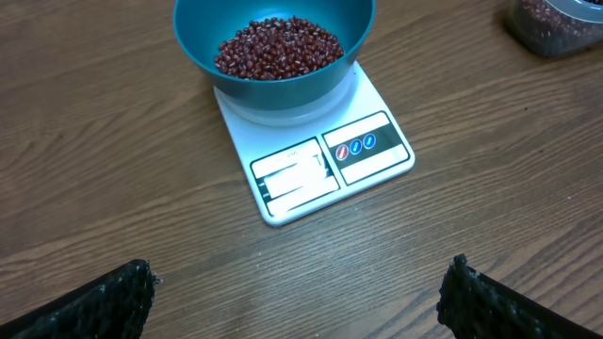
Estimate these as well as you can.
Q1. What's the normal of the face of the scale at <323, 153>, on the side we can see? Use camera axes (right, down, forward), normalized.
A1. x=-0.01, y=-0.32, z=-0.95

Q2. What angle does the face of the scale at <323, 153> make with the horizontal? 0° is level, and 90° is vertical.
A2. 6°

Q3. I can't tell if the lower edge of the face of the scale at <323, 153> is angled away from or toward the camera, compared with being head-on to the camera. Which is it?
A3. toward

